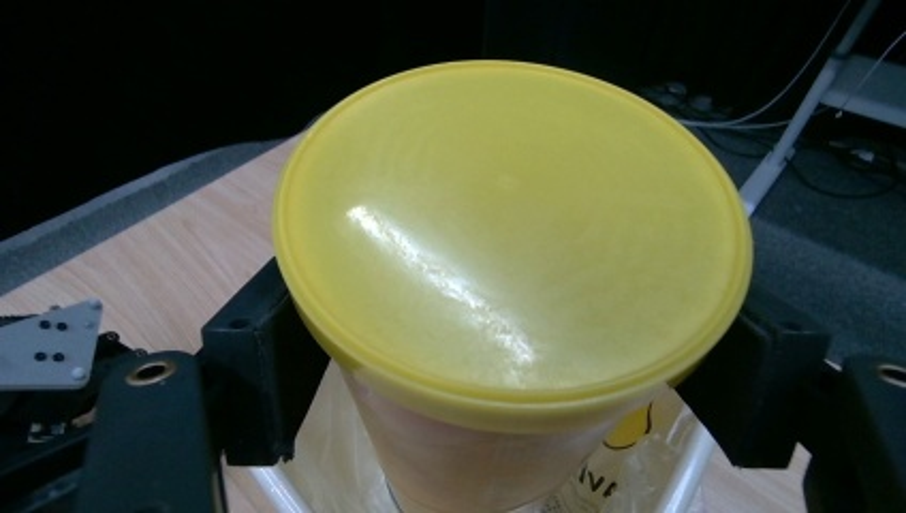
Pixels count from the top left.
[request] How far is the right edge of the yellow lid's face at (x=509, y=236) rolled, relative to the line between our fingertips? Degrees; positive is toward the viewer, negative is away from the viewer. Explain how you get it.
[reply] Normal (right, down, forward): [0.02, -0.58, -0.82]
Line between the fingertips: [1.00, 0.01, 0.01]
Result: -1
